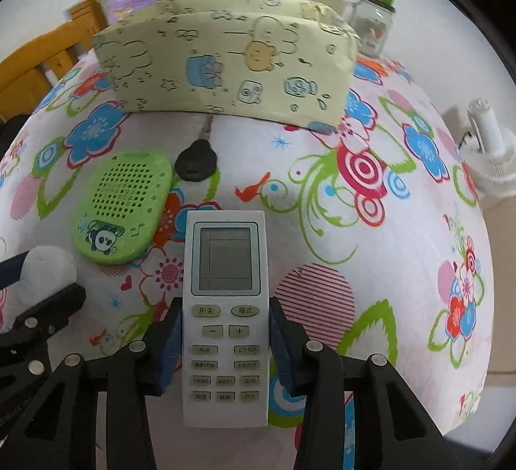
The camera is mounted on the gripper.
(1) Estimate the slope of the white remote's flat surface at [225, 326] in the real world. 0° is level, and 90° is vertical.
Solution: 3 deg
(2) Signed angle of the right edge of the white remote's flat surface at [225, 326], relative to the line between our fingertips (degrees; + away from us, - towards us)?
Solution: 0
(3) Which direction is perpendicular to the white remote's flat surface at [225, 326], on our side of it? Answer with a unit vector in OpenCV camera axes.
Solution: x=0.14, y=-0.35, z=-0.93
